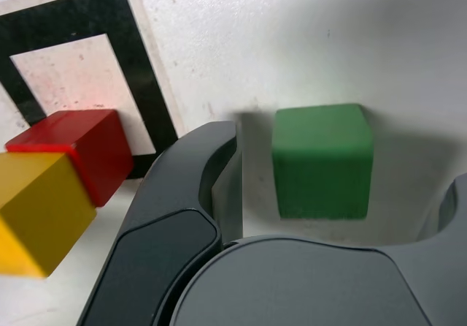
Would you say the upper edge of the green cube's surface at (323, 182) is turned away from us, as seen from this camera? No
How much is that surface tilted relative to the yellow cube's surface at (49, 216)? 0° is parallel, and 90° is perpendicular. 86 degrees
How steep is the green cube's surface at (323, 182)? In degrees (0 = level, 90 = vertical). 2 degrees
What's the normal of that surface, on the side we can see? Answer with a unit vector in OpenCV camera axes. x=-0.14, y=0.56, z=-0.82
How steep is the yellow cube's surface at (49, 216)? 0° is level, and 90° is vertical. 88 degrees
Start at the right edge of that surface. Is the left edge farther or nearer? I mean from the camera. Nearer
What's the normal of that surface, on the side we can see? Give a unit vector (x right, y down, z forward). x=0.97, y=0.03, z=-0.23
